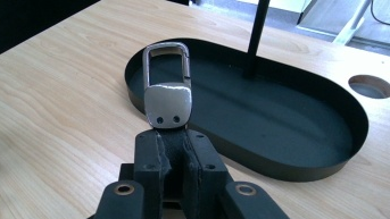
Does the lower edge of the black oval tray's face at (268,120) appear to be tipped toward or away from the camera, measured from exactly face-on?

Toward

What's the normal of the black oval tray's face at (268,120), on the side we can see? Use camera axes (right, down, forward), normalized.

[0.04, -0.70, -0.72]

